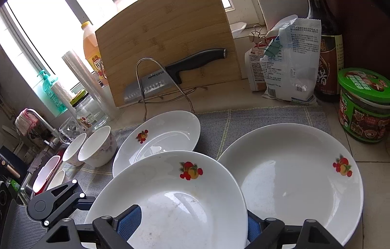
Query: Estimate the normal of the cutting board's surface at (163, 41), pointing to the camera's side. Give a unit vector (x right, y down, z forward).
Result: x=-0.42, y=0.32, z=-0.85
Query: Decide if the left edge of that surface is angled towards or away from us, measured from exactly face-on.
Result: Away.
